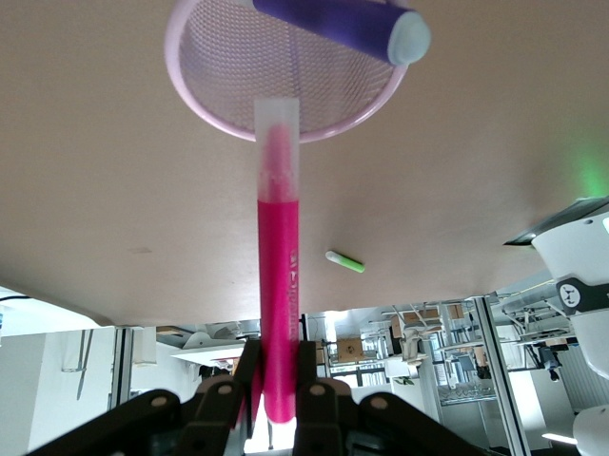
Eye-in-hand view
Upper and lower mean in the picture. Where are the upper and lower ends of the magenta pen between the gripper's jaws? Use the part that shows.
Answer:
column 275, row 99 and column 283, row 422
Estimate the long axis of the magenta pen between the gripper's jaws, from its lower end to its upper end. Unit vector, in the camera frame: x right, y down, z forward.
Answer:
x=0.00, y=-0.96, z=-0.29
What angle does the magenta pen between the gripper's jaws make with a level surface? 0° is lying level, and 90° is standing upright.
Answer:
50°.
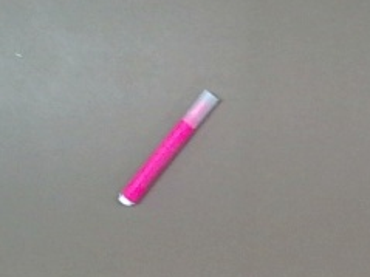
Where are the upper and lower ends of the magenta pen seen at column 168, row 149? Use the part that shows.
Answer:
column 213, row 94 and column 123, row 205
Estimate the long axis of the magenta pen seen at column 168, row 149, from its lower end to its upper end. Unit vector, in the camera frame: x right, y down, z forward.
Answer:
x=0.63, y=-0.78, z=-0.05
